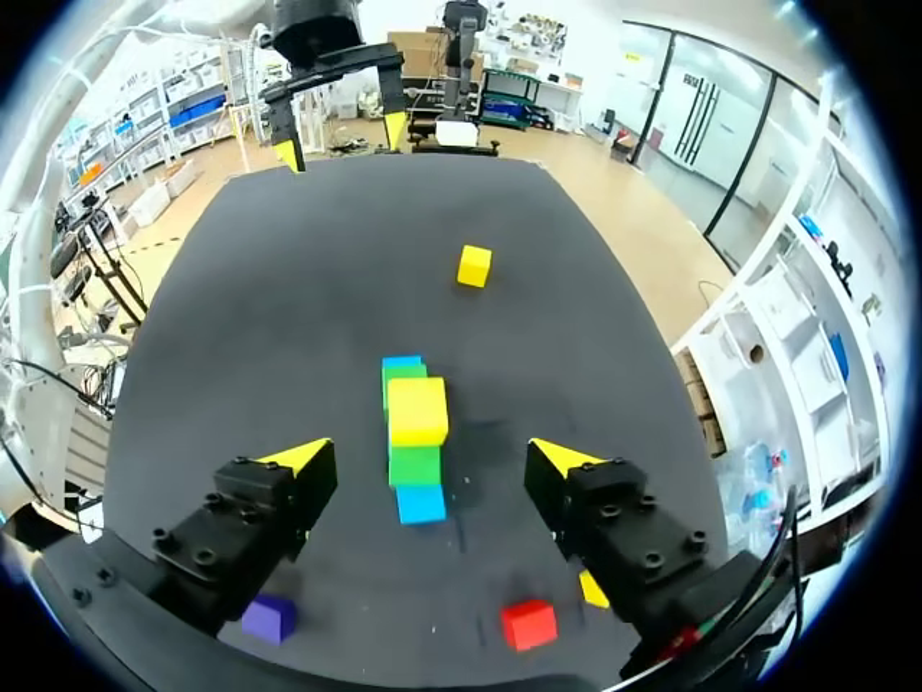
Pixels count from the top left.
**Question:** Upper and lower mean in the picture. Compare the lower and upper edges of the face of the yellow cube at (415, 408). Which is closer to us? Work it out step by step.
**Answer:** Normal (right, down, forward): (0.16, -0.53, -0.83)
Result: The lower edge

